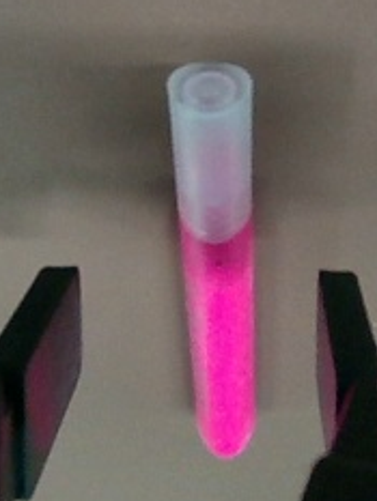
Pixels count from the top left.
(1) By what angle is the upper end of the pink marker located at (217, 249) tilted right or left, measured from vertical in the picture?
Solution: 3° left
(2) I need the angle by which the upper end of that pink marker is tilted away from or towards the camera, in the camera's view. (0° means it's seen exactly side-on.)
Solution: 56° towards
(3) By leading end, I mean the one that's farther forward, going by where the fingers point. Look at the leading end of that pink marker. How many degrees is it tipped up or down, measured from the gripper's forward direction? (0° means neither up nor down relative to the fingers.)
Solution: 57° down
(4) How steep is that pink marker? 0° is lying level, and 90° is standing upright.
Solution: 0°
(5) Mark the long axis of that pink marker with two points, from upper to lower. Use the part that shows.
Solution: (208, 62) and (228, 457)
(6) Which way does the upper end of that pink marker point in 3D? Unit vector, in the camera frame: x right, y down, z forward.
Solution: x=-0.06, y=-0.61, z=-0.79
